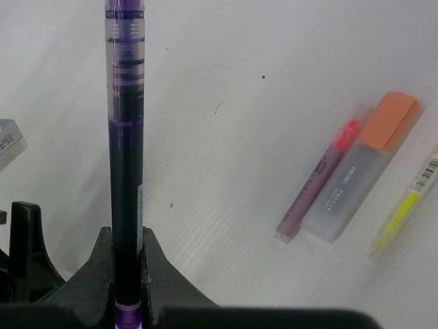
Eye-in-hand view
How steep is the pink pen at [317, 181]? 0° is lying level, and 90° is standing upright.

0 degrees.

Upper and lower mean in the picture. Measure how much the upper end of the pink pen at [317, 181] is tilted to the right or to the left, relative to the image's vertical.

Right by 33 degrees.

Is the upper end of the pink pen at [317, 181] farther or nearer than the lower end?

Farther.

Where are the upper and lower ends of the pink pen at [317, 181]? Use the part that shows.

[357, 118] and [279, 238]

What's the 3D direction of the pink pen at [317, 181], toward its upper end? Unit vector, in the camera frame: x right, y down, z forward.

[0.52, -0.84, 0.12]

